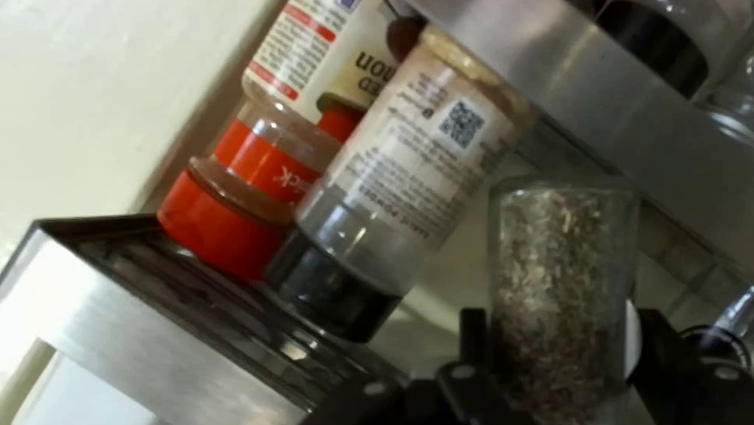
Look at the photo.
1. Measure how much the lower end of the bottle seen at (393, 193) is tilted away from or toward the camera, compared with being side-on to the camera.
5 deg away.
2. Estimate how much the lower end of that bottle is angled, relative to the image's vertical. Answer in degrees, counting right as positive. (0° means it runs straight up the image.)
-33
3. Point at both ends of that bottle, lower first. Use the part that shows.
(309, 320) and (480, 61)
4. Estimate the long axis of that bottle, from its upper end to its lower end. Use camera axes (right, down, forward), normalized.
x=-0.55, y=0.83, z=0.12
